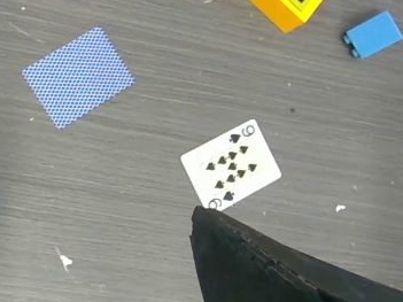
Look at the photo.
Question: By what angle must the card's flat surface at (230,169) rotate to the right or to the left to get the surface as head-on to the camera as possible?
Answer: turn it 30° left

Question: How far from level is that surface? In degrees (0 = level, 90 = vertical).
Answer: 0°

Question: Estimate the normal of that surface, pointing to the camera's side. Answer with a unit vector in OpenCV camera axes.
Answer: (0.45, -0.11, -0.88)

